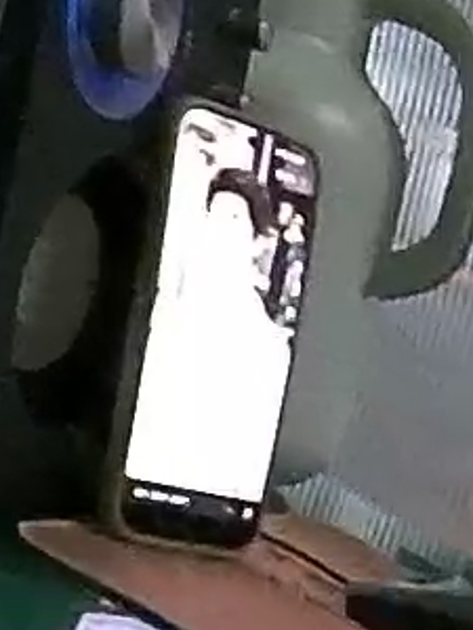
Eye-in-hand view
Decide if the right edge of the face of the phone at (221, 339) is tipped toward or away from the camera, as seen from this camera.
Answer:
away
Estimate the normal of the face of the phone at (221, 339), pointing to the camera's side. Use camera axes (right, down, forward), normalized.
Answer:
x=0.71, y=0.12, z=-0.69
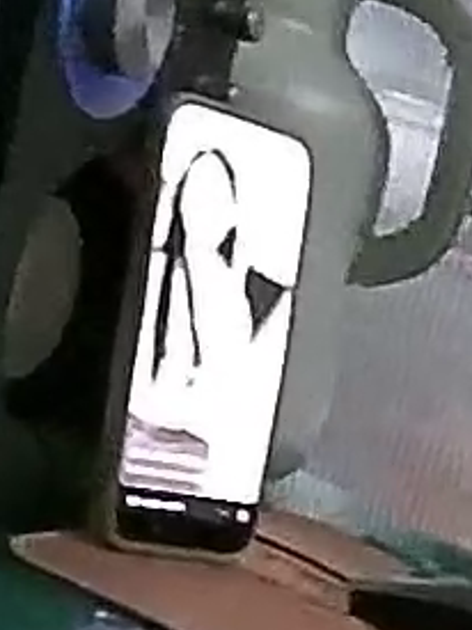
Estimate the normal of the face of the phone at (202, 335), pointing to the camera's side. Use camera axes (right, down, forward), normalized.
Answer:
x=0.75, y=0.11, z=-0.65
